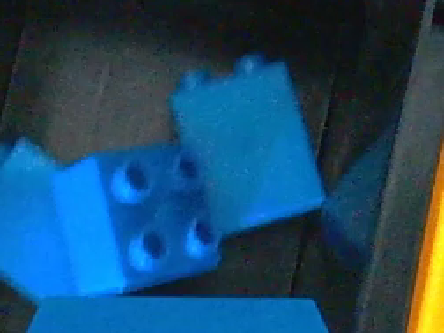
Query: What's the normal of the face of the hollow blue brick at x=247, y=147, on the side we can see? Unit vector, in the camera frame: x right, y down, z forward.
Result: x=0.06, y=-0.15, z=-0.99
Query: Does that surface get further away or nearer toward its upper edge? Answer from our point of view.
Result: Further away.
